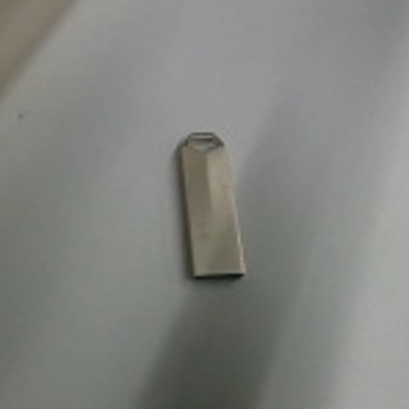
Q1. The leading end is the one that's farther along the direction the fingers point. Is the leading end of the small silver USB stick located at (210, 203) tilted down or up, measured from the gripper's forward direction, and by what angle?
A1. 37 deg up

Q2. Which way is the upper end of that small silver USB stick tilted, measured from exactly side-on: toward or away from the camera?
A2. away

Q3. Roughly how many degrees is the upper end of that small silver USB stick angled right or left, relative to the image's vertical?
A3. 7 deg left

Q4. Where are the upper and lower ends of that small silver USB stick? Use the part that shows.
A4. (202, 132) and (219, 277)

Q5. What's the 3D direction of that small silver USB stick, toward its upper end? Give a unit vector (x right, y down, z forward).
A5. (-0.10, -0.92, 0.39)

